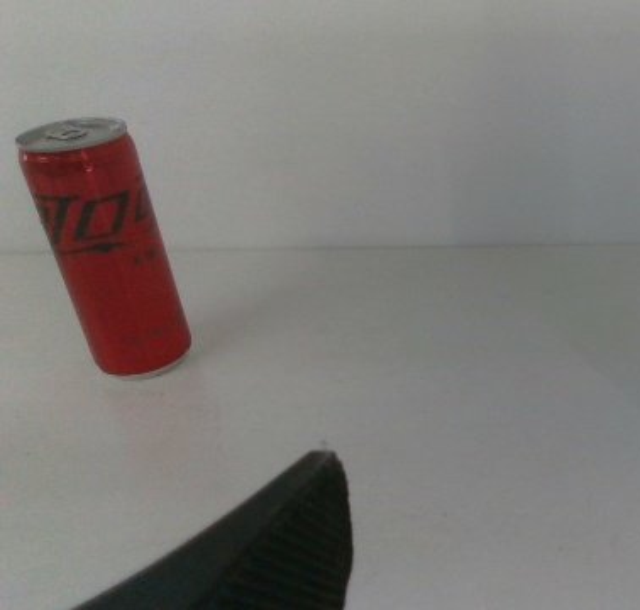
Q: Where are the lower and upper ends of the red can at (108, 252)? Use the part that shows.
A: (148, 376) and (67, 120)
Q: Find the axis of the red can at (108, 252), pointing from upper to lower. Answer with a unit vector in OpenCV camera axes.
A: (0.14, 0.86, 0.48)
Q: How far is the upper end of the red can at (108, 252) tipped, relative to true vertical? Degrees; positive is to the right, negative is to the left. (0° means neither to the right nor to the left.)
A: -1
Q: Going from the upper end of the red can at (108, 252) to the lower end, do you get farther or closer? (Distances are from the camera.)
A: Farther
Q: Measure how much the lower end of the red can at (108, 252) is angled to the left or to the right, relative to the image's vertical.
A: 18° to the right
